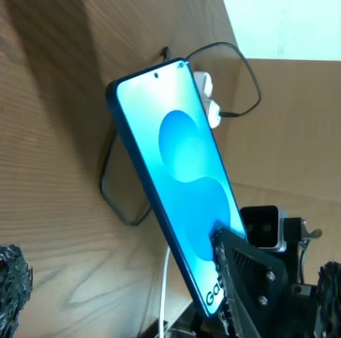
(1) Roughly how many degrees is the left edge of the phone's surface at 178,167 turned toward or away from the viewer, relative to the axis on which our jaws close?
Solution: toward the viewer by 47°
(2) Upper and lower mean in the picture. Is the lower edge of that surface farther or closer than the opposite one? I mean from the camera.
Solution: closer
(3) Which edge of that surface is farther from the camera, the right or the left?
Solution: the right edge
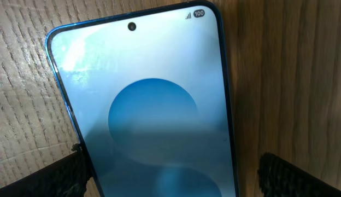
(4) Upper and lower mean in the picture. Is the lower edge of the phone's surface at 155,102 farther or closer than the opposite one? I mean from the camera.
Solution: farther
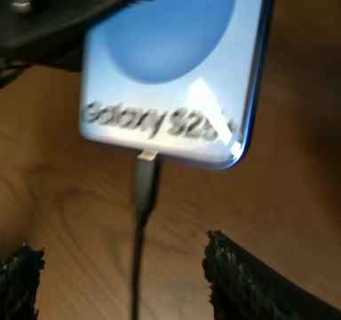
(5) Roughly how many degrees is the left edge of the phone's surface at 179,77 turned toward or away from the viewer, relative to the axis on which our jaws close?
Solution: away from the viewer by 38°
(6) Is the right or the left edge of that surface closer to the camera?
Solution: the right edge
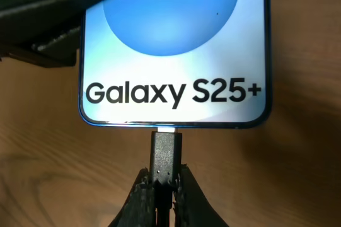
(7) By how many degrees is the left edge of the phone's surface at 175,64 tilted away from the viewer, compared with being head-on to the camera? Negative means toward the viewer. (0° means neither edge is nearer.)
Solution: 6
